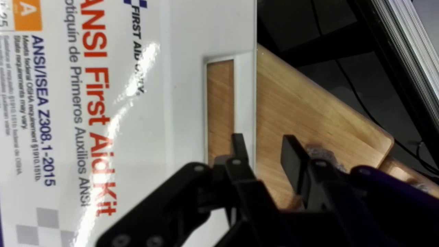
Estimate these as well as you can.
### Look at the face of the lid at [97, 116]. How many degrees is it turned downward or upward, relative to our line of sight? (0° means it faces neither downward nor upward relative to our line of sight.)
down by 6°

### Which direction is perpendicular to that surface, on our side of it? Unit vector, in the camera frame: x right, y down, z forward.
(0.08, 0.12, -0.99)

